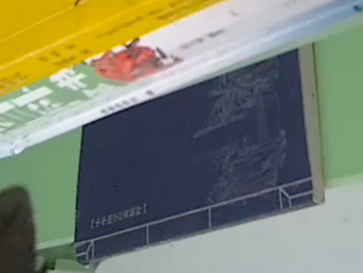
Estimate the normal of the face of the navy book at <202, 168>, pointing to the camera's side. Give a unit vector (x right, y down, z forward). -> (-0.73, -0.16, -0.67)
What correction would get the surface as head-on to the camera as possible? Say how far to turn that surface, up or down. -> Turn it 10 deg down.
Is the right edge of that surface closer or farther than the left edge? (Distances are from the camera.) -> Closer.
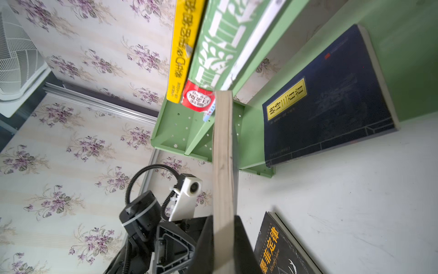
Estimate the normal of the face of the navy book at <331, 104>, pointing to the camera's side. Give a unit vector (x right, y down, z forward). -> (-0.93, -0.23, -0.30)
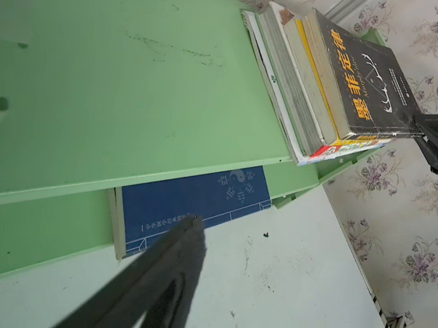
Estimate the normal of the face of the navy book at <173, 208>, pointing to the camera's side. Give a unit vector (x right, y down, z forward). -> (0.60, -0.33, -0.73)
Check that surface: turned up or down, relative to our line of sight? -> Up.
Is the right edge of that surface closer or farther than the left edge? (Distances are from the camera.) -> Farther.
